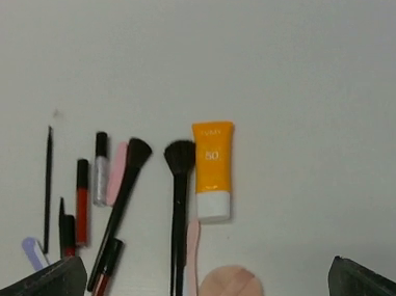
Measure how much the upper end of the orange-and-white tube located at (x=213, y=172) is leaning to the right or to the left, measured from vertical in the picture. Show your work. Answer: Ends: upper (x=212, y=120); lower (x=213, y=222)
Result: Left by 1°
